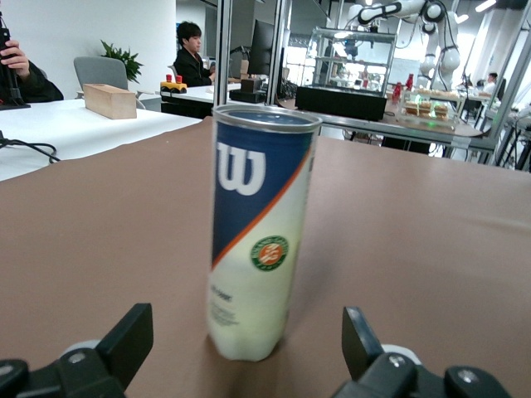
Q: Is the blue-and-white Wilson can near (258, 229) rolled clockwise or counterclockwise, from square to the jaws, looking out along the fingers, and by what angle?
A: 8 degrees CW
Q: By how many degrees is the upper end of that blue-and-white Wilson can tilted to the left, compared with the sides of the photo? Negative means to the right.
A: -6
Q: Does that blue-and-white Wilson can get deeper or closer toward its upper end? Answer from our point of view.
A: Closer
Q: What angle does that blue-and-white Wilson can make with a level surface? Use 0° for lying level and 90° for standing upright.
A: 89 degrees
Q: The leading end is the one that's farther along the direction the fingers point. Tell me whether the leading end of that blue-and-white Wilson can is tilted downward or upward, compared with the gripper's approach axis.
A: Down
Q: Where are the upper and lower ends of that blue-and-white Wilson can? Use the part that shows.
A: (271, 107) and (244, 360)
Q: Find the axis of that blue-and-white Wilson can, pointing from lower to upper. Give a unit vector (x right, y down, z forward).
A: x=0.10, y=-0.91, z=-0.41
